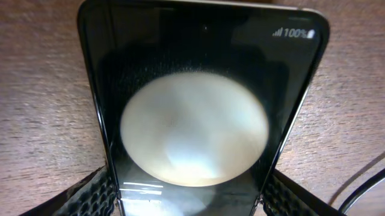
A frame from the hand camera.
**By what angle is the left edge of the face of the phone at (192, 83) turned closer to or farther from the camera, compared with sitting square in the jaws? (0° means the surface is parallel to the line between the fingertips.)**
Closer to the camera by 1 degree

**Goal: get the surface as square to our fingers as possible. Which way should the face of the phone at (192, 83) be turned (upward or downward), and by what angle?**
Turn it downward by 3 degrees

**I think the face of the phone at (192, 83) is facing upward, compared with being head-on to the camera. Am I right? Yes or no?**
No

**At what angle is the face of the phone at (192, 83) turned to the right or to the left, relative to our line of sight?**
To the right by 1 degree

